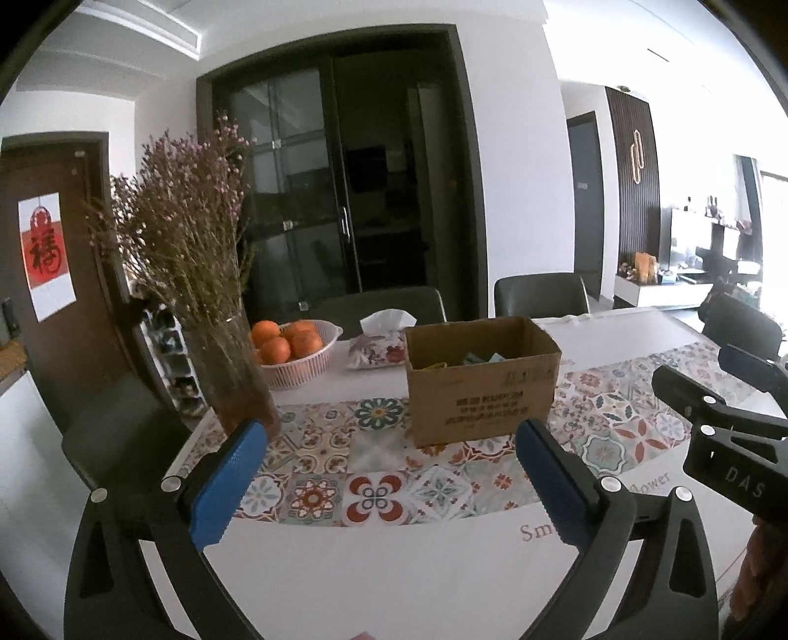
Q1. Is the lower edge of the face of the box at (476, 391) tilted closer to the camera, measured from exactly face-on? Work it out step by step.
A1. Normal (right, down, forward): [0.00, 0.39, -0.92]
Result: no

